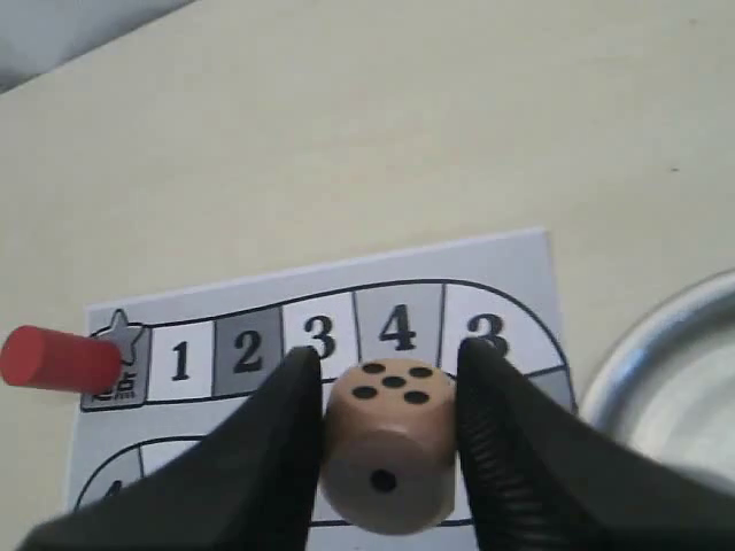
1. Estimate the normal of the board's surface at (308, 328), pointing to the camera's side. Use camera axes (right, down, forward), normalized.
x=-0.39, y=-0.26, z=-0.88
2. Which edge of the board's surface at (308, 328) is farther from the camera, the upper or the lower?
Upper
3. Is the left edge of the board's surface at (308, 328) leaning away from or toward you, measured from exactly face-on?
Away
